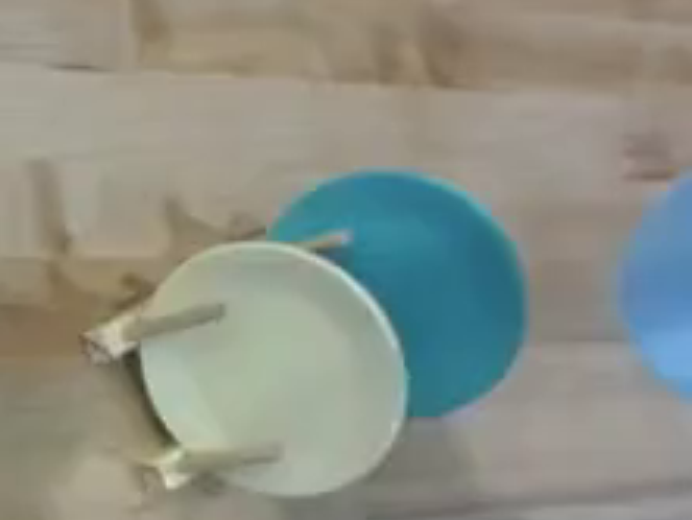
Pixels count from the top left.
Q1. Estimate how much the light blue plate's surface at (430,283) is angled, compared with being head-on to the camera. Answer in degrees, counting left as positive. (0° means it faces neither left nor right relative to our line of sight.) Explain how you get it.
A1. Normal (right, down, forward): x=-0.47, y=0.30, z=-0.83
Result: 27

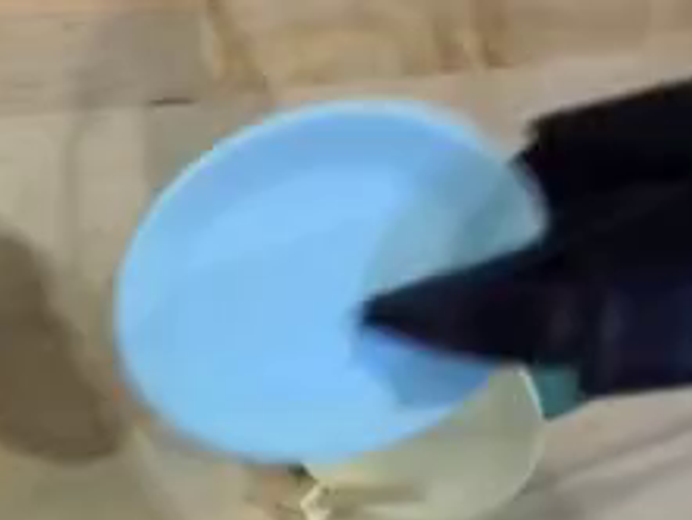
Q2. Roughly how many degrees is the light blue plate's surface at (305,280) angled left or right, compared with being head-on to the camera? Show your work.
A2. Normal (right, down, forward): x=0.12, y=0.48, z=-0.87
Result: Right by 6 degrees.

